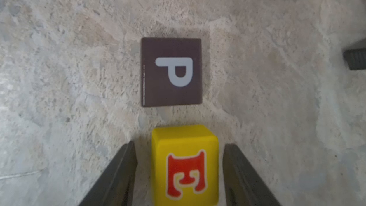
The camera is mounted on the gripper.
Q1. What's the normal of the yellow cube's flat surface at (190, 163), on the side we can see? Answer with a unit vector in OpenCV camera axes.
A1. x=0.20, y=0.14, z=-0.97

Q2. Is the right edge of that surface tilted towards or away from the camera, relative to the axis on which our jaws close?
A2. Away from the camera

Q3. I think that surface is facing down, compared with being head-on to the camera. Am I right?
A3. Yes

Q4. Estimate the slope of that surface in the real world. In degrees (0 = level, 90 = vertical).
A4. 3 degrees

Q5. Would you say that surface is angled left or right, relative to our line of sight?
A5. Right

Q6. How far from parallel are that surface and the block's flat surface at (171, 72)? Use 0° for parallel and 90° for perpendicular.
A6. 2 degrees

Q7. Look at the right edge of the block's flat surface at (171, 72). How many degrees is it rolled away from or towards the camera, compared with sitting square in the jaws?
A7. Away from the camera by 12 degrees

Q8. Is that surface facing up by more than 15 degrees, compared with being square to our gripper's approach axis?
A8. Yes

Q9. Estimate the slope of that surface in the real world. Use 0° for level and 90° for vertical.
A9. 1 degree

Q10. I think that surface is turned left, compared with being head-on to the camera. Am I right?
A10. No

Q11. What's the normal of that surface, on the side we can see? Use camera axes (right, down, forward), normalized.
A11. x=0.22, y=0.17, z=-0.96

